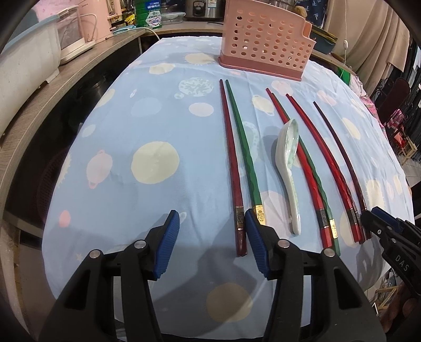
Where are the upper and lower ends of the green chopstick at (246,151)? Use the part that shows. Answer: (226,80) and (260,225)
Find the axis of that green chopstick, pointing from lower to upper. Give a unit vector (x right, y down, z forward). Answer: [-0.07, -0.86, 0.50]
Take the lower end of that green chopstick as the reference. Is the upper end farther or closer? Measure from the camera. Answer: farther
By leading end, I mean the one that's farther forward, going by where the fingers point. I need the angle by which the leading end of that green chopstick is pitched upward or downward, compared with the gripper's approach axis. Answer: up by 45 degrees
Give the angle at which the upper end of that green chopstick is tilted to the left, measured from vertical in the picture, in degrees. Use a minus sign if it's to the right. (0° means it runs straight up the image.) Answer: 13
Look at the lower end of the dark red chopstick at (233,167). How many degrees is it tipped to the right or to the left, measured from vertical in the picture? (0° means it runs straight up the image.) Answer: right by 7 degrees
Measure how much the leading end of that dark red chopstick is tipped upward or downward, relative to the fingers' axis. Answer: up by 45 degrees
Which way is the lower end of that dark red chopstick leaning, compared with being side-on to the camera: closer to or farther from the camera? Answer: closer
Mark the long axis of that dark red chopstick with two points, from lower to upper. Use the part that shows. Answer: (241,256) and (220,79)
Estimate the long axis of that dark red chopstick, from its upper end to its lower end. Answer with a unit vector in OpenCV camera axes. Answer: [0.03, 0.87, -0.49]
